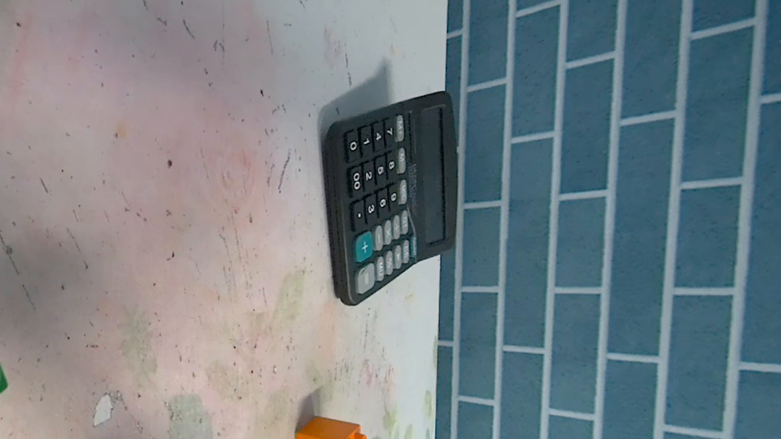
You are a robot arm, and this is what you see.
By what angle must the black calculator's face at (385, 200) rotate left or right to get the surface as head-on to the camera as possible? turn it 66° left
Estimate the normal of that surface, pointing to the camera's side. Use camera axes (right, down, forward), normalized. x=0.91, y=0.01, z=-0.41
